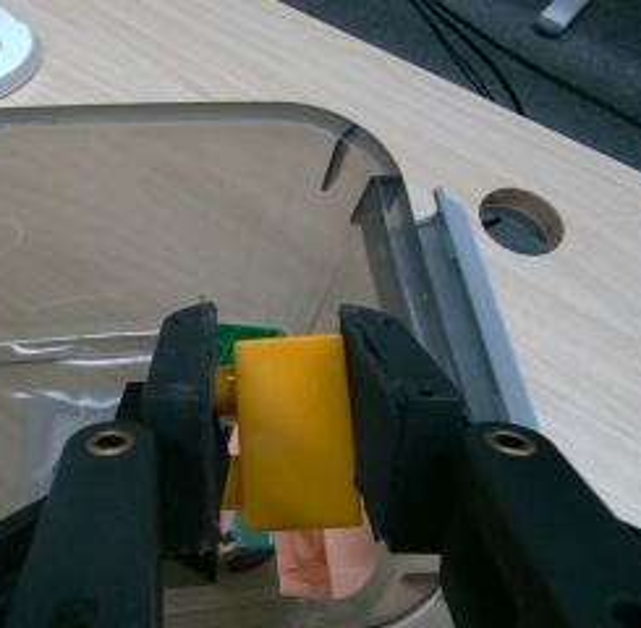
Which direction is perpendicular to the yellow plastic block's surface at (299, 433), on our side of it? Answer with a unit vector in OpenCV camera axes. (0.09, -0.16, -0.98)
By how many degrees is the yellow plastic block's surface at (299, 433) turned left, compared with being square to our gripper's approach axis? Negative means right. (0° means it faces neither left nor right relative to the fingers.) 5
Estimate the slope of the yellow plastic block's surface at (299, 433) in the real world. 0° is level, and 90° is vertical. 20 degrees
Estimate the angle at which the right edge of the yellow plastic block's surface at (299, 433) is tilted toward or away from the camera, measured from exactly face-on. 3 degrees away
